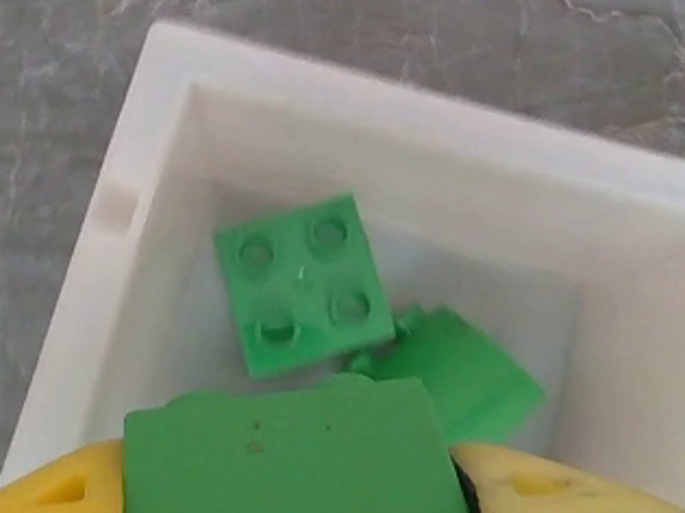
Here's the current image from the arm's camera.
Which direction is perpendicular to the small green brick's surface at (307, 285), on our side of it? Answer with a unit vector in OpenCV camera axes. x=0.08, y=-0.12, z=-0.99
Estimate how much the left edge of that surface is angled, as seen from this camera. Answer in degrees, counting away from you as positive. -2
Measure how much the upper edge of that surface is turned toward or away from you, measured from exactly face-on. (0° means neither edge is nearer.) Away by 5°.
